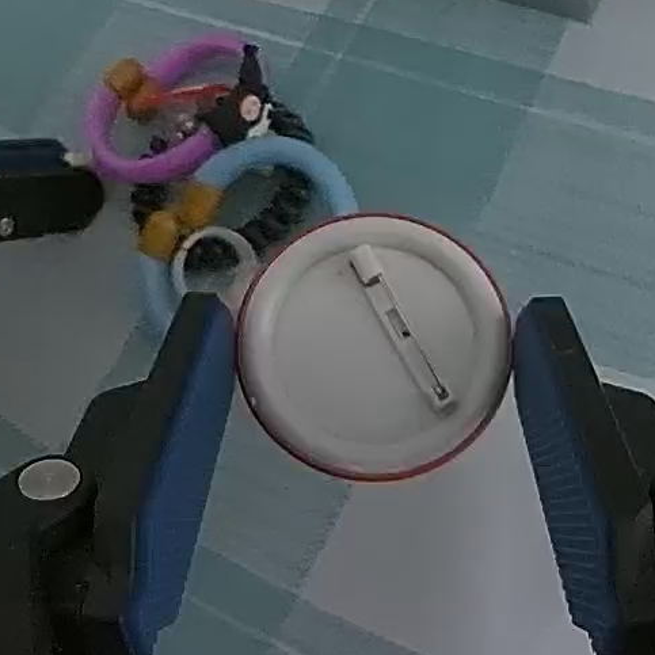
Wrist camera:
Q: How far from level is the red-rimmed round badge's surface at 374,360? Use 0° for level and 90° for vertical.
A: 15 degrees
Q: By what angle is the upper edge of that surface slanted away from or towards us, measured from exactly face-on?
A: 6 degrees away
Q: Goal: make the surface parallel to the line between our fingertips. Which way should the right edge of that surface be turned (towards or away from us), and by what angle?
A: 0 degrees
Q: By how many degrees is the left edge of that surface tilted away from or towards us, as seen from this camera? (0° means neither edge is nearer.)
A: 0 degrees
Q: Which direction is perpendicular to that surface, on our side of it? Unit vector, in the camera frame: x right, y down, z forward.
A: [-0.06, -0.15, -0.99]
